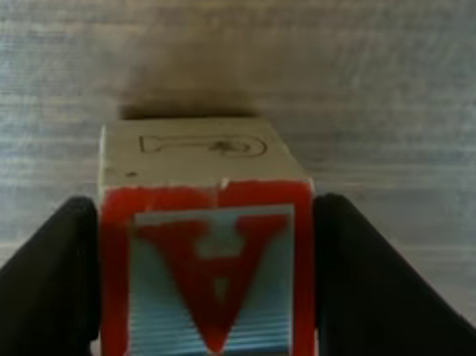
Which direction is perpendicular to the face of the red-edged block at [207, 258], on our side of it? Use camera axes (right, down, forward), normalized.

[0.13, 0.37, -0.92]

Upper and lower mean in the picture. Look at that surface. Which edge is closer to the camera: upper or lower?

the upper edge

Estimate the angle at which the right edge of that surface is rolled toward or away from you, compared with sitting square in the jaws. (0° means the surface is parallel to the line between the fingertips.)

5° away from me

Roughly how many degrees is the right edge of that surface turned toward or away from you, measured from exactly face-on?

5° away from me

